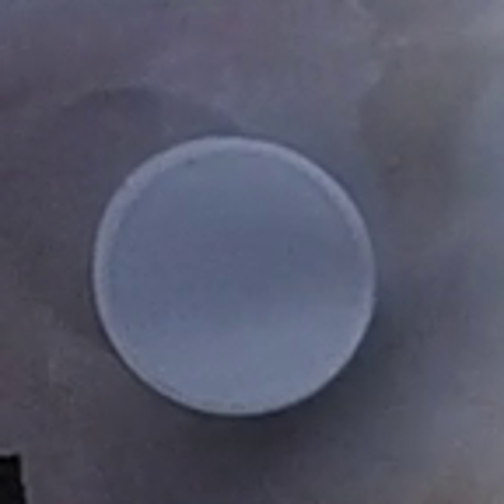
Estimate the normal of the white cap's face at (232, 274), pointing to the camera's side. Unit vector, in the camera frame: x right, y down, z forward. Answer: x=0.12, y=0.04, z=-0.99
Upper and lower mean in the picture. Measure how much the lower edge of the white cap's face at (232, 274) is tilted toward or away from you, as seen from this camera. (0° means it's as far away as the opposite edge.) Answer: away by 3 degrees
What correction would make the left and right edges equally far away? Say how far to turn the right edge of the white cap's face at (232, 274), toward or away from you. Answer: turn it toward me by 6 degrees
